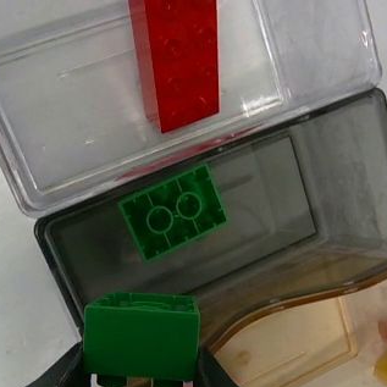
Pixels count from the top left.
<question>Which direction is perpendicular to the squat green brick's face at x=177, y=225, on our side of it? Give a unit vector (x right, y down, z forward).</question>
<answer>x=0.38, y=0.01, z=-0.93</answer>
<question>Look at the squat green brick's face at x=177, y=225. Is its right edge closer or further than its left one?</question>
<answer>further</answer>
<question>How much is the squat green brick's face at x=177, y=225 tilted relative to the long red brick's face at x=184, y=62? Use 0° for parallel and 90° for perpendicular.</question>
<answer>31 degrees</answer>
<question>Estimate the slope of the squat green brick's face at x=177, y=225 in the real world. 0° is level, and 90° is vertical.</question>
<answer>2 degrees</answer>
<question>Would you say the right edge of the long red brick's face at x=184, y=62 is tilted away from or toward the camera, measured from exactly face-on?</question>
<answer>away from the camera</answer>
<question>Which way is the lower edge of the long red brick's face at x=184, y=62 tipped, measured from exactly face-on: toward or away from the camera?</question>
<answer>away from the camera</answer>
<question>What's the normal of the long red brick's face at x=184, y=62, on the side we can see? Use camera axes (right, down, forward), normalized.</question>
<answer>x=0.44, y=0.51, z=-0.74</answer>
